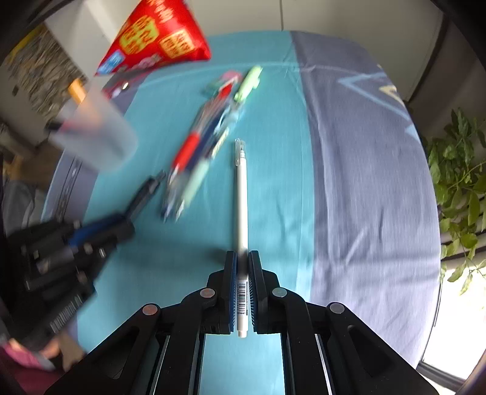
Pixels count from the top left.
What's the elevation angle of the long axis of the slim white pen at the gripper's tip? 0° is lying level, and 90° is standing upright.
4 degrees
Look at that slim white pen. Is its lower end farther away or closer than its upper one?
closer
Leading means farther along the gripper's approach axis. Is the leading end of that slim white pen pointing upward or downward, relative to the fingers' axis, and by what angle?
54 degrees upward
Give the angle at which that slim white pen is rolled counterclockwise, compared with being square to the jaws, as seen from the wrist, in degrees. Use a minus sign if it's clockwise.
1
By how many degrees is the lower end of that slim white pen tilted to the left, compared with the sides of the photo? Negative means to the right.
-1
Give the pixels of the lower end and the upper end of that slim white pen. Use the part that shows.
243,337 and 241,139
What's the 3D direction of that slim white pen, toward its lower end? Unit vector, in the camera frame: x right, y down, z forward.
x=0.01, y=0.91, z=-0.41
